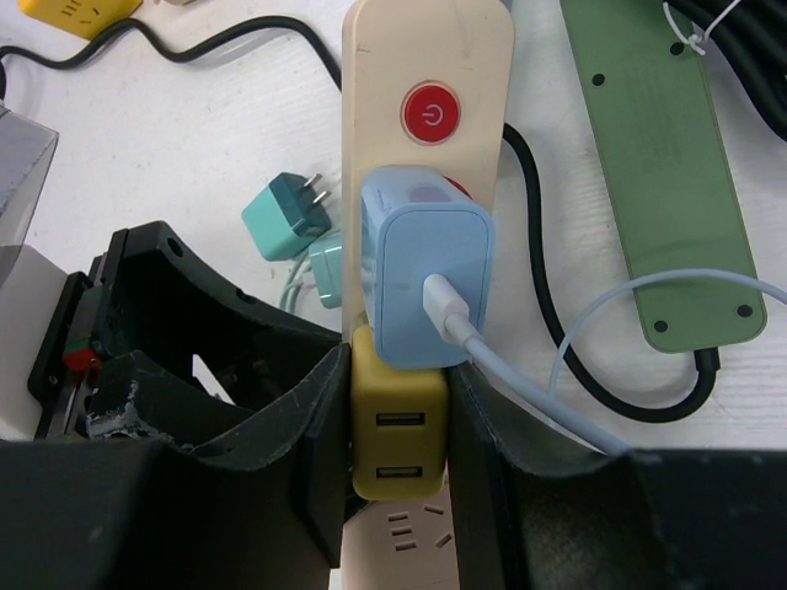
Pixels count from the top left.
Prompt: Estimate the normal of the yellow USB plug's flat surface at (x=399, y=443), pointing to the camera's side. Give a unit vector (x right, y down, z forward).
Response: [-0.01, 0.32, -0.95]

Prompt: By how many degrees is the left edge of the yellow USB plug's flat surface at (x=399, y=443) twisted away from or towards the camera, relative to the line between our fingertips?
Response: 0 deg

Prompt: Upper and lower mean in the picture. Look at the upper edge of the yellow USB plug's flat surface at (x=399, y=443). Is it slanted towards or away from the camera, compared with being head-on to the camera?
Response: towards

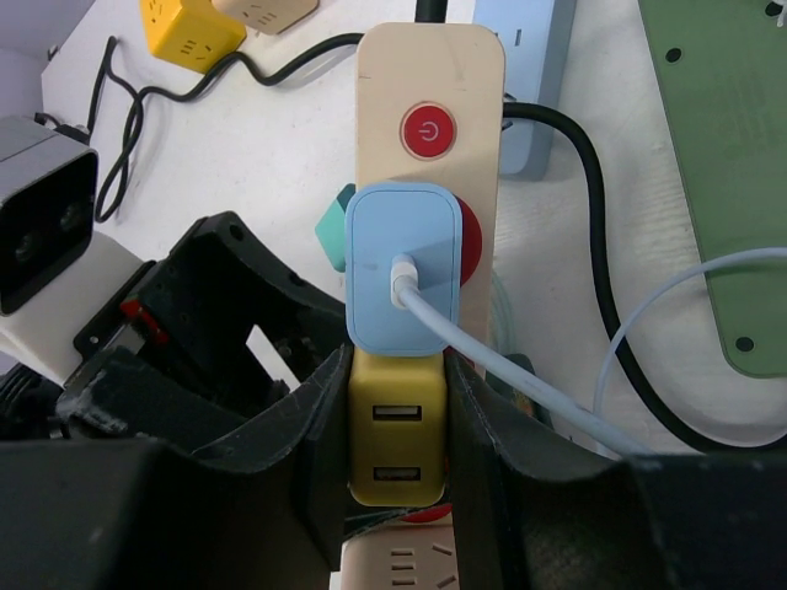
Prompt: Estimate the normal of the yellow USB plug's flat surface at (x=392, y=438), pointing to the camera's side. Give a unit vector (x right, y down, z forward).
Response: [-0.07, 0.21, -0.97]

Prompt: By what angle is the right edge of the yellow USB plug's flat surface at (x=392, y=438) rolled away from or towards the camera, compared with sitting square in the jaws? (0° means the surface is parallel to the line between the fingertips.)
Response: 2 deg towards

